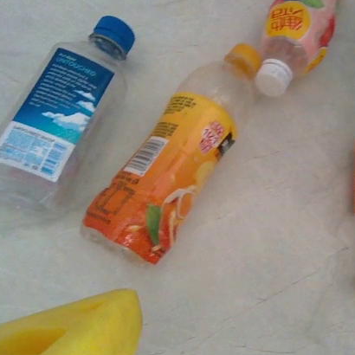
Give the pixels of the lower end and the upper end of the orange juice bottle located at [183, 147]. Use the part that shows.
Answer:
[115, 253] and [250, 45]
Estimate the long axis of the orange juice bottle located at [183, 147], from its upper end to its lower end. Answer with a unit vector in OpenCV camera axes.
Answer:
x=-0.49, y=0.81, z=-0.33
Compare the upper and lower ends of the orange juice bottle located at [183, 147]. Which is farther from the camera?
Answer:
Upper.
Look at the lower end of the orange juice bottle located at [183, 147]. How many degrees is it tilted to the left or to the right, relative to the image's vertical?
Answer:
33° left.
